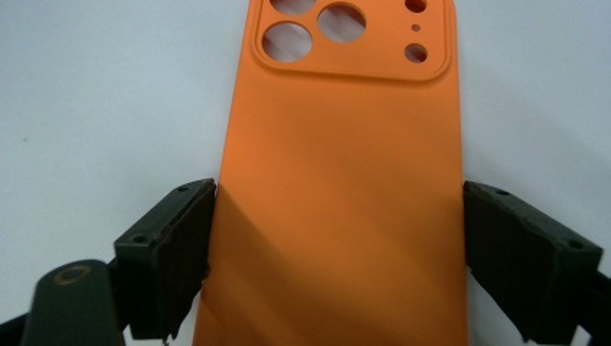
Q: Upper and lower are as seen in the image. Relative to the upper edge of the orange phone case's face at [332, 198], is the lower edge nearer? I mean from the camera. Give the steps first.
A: Normal (right, down, forward): (-0.02, -0.24, -0.97)
Result: yes
